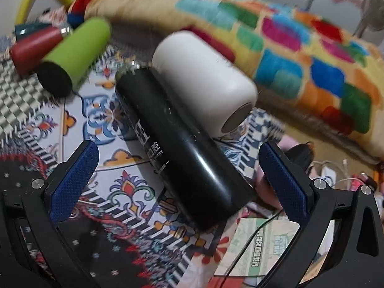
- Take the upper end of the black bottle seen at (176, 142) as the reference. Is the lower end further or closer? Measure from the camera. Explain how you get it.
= Ends: lower (229, 217); upper (127, 63)
Axis, upper to lower (right, down, forward): x=0.54, y=0.77, z=-0.33
Result: closer
